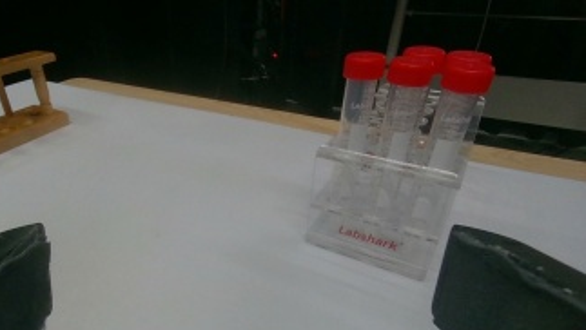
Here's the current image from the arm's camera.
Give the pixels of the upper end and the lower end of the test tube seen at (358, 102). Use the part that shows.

(366, 51) and (350, 150)

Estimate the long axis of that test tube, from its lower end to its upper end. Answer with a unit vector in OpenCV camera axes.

(0.04, -0.83, -0.56)

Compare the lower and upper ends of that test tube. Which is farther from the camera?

The lower end.

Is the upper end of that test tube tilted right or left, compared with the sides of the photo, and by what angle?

Right by 9°.

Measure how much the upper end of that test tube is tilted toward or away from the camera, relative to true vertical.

Toward the camera by 7°.

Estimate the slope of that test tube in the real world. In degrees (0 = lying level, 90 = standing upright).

83°.

